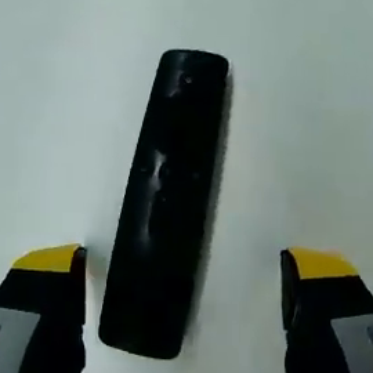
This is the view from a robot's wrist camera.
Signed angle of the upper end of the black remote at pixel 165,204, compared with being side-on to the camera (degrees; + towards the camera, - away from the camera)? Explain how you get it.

Ends: upper 195,50; lower 138,354
Axis, lower to upper (right, down, forward): [0.17, -0.98, 0.14]
Result: -5

